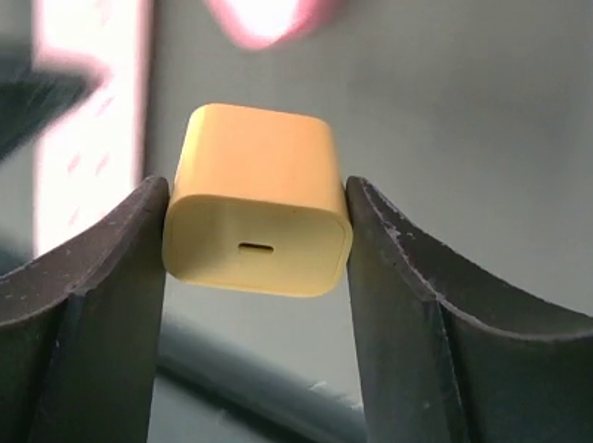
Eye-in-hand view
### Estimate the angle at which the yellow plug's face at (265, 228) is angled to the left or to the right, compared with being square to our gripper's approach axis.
1 deg to the right

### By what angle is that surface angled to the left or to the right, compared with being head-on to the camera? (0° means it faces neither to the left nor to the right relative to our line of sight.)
1 deg to the right

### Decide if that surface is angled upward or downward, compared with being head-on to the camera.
downward

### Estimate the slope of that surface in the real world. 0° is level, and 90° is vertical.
38 deg

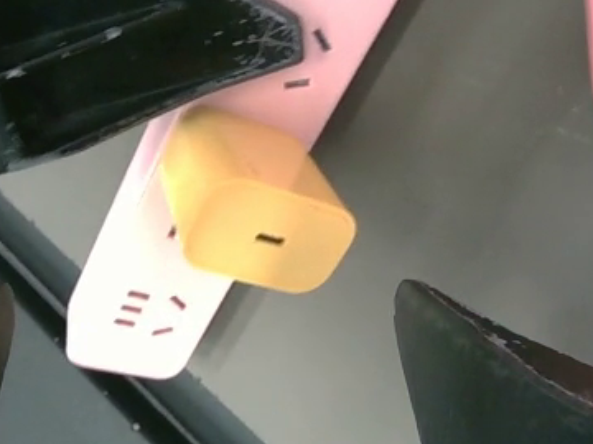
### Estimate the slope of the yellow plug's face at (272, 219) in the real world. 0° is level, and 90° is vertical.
48 deg

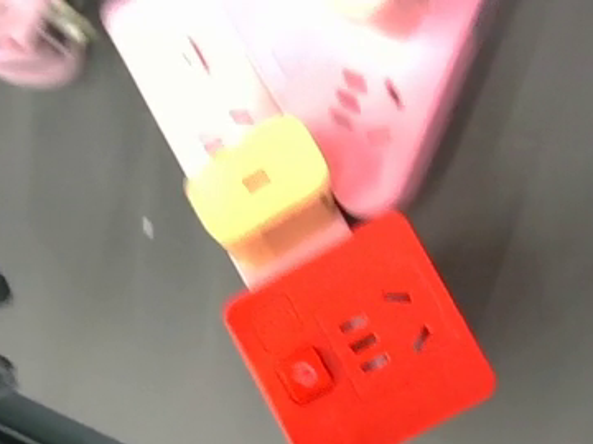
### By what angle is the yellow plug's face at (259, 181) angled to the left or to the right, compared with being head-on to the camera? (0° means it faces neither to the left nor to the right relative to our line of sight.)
12 deg to the left

